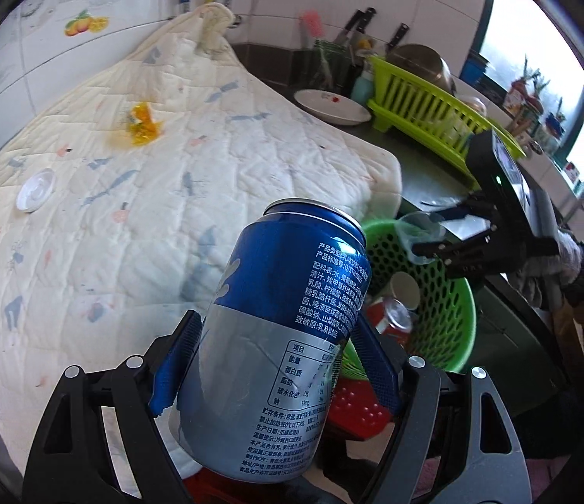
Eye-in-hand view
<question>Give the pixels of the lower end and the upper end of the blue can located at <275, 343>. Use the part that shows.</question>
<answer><230, 479> and <315, 200></answer>
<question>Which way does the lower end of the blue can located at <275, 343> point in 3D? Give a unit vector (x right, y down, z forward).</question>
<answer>x=-0.26, y=0.90, z=-0.34</answer>
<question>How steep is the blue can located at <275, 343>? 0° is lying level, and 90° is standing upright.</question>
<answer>14°.</answer>
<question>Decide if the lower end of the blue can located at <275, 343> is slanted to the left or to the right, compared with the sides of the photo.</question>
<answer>Left.</answer>
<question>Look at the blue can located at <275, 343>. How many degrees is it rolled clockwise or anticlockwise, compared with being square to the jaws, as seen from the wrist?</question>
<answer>Clockwise by 20°.</answer>
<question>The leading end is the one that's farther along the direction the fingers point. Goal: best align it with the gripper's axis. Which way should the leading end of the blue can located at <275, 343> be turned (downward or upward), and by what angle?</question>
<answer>Turn it down by 55°.</answer>
